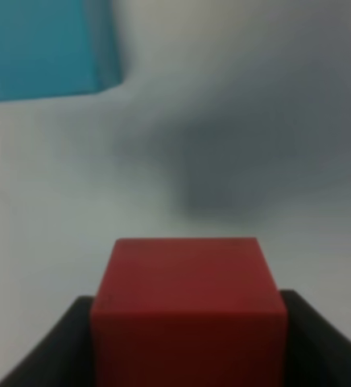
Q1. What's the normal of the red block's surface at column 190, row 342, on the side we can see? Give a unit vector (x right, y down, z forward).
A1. [0.02, 0.23, -0.97]

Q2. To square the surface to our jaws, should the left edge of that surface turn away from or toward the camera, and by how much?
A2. Turn it 2° toward the camera

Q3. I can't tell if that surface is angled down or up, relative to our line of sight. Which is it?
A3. Down

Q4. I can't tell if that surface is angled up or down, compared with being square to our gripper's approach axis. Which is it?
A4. Up

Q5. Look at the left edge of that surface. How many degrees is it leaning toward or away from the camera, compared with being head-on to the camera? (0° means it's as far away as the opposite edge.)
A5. 3° toward

